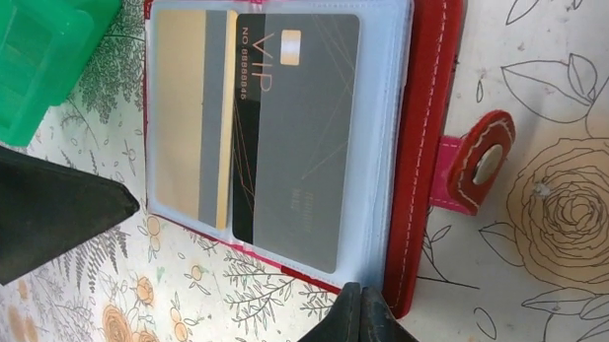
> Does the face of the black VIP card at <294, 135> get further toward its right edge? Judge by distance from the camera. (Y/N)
N
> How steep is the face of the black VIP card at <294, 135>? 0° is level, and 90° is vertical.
2 degrees
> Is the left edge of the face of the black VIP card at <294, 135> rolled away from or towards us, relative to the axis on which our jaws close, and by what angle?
33 degrees away
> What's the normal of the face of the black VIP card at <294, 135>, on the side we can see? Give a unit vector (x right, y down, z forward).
(-0.66, 0.07, -0.75)
